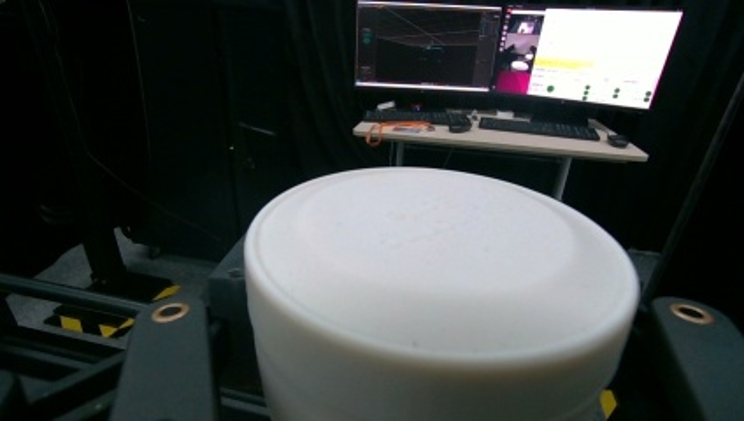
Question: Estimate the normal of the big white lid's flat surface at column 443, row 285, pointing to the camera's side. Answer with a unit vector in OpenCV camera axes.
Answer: [0.03, -0.85, -0.53]

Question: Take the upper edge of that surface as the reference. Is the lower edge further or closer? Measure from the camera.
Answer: closer

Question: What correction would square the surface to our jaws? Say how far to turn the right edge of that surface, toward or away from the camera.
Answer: turn it 1 degree toward the camera

